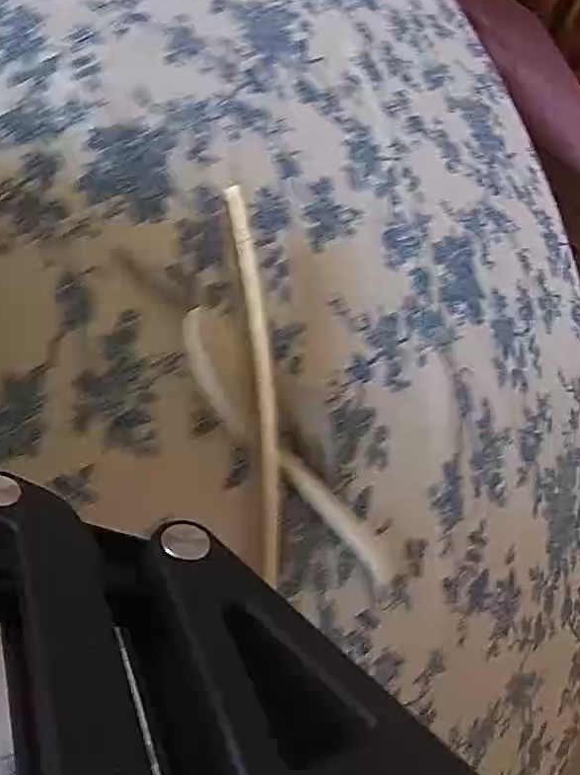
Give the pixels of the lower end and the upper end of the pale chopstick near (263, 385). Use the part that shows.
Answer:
(269, 586) and (231, 185)
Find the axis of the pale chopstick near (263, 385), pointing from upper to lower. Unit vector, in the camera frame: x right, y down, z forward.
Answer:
x=0.15, y=0.95, z=-0.27
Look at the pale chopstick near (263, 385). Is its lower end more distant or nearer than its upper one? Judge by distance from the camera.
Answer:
Nearer
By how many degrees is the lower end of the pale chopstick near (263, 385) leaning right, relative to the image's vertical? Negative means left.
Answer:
5
